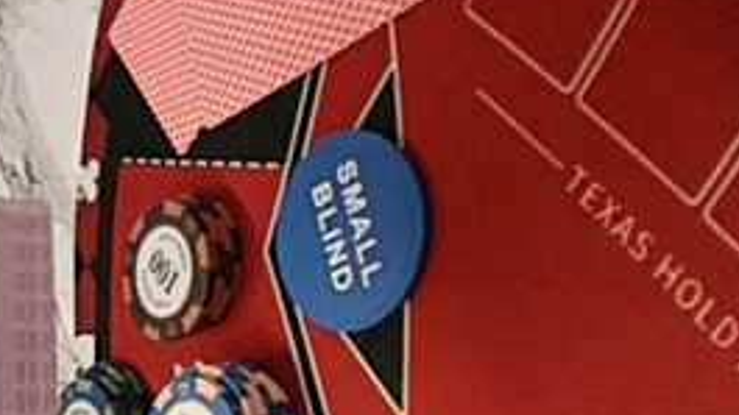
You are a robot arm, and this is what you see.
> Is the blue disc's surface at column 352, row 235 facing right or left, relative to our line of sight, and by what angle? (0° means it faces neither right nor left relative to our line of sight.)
left by 41°
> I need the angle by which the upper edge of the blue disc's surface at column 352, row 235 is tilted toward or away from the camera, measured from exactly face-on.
away from the camera by 4°
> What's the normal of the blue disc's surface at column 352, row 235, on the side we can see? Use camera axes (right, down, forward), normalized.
x=-0.64, y=-0.07, z=-0.77
